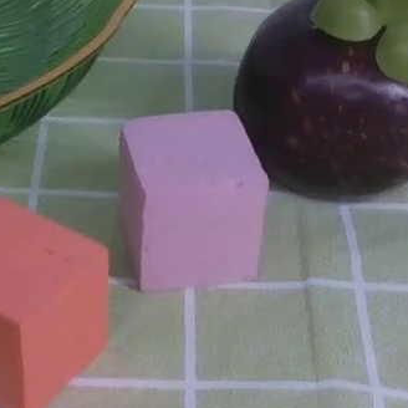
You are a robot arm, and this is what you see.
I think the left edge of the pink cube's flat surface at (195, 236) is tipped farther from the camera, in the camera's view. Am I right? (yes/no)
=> No.
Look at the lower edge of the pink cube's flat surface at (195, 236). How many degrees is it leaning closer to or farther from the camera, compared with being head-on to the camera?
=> Farther by 40 degrees.
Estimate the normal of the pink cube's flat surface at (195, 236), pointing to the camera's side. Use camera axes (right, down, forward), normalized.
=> x=0.17, y=0.61, z=-0.78
